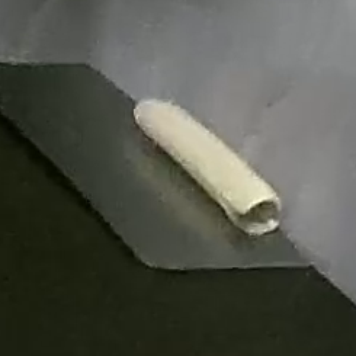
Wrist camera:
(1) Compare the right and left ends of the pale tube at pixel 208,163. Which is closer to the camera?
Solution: The right end.
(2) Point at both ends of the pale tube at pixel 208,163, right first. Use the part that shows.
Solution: 277,229 and 138,99
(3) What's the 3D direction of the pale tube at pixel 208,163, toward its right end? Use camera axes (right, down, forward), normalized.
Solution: [0.56, 0.56, -0.61]
